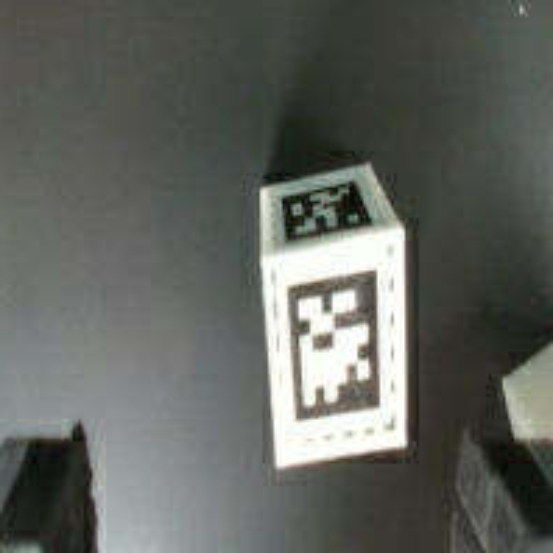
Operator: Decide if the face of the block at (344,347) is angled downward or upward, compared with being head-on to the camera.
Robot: downward
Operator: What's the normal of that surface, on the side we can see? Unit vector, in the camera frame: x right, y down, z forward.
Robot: [0.04, 0.38, -0.92]
